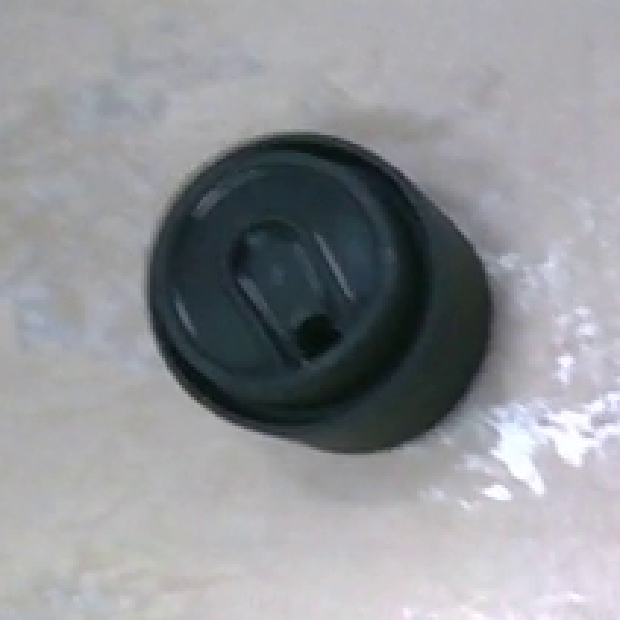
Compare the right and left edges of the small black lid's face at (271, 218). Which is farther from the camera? left
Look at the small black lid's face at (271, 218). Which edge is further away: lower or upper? upper
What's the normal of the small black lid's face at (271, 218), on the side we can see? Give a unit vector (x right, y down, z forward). [-0.37, -0.18, -0.91]
